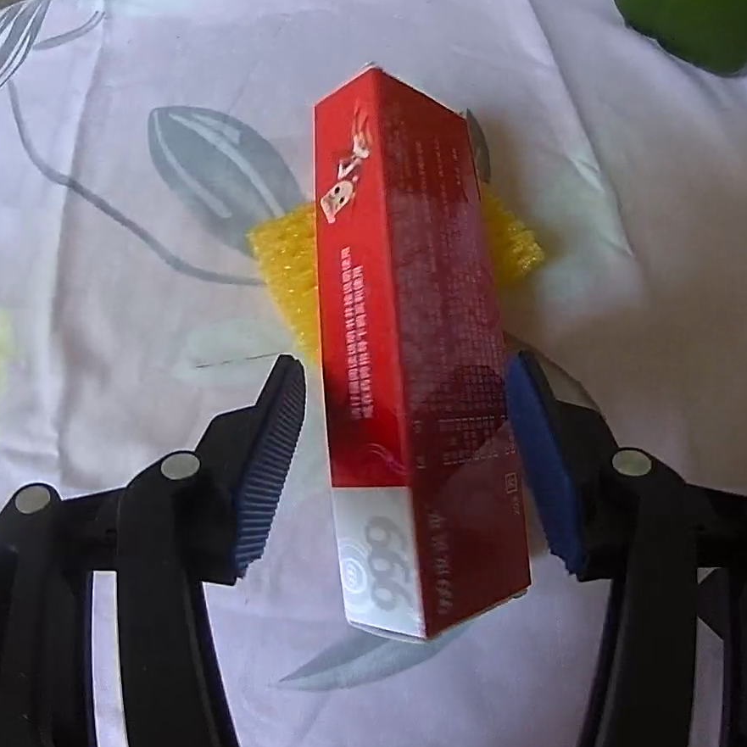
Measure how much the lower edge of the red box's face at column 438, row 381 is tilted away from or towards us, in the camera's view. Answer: towards by 12°
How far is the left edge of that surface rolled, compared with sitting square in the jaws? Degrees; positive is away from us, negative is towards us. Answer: -39
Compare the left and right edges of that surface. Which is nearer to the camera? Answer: left
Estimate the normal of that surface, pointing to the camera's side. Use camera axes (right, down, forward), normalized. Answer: (0.59, -0.16, -0.79)
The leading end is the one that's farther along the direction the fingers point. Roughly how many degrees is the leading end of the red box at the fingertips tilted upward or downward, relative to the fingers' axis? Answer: up by 52°
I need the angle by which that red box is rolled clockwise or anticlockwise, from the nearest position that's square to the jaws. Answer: anticlockwise by 7°
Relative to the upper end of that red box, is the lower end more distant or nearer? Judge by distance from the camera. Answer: nearer
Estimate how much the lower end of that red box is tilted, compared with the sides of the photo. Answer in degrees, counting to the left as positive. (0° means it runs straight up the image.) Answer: -6
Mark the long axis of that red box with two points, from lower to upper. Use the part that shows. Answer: column 442, row 638 and column 382, row 64
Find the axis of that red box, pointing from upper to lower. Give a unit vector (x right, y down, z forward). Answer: (0.08, 0.99, -0.14)
